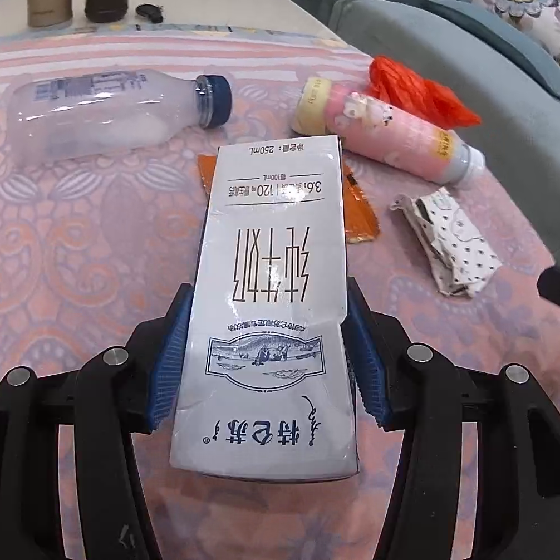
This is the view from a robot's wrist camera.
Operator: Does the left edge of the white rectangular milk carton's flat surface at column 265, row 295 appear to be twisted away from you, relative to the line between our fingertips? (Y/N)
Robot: Y
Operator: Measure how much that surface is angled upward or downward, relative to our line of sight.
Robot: 22 deg up
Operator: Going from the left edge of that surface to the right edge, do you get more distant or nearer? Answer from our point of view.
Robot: nearer
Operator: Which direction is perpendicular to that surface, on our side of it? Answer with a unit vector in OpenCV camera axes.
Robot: [-0.16, -0.40, -0.90]
